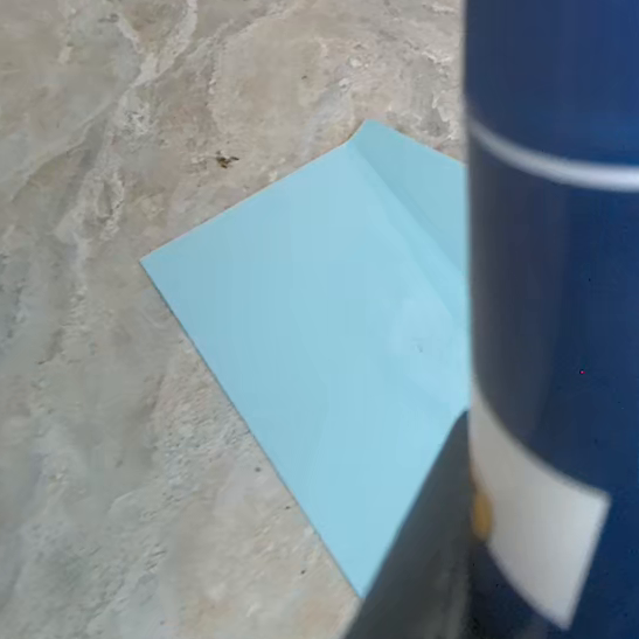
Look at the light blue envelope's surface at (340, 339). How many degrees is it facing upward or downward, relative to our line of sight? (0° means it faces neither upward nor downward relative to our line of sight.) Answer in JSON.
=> {"direction": "up", "degrees": 25}
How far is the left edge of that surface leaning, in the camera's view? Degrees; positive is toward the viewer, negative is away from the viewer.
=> 6
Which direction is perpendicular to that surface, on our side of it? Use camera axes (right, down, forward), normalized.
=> [0.07, -0.45, -0.89]
